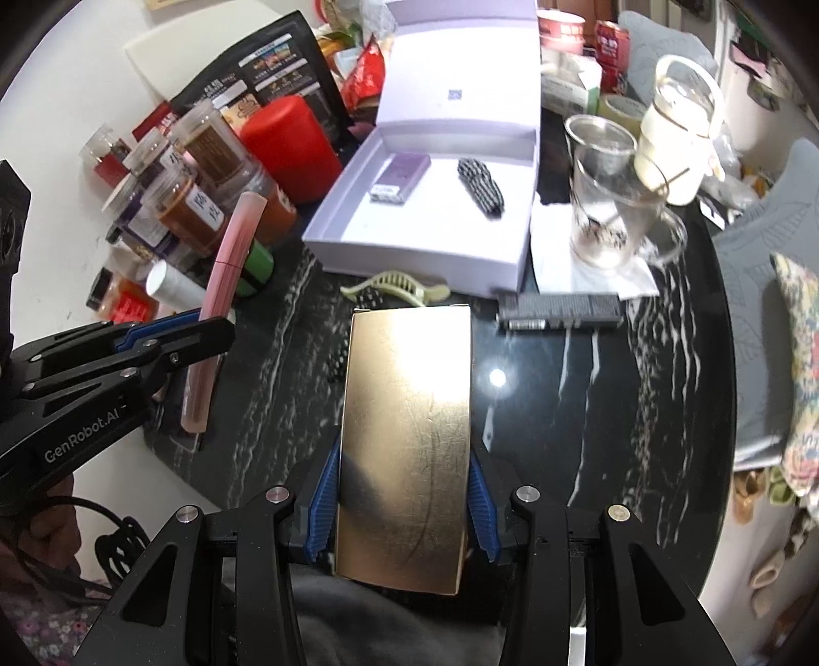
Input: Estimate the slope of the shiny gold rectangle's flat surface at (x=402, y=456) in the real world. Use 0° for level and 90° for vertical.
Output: 2°
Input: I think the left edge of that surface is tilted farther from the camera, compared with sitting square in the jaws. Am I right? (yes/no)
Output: yes
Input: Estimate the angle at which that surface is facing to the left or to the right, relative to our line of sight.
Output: left by 14°
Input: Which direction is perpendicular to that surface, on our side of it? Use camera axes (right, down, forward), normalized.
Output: (-0.21, -0.38, -0.90)
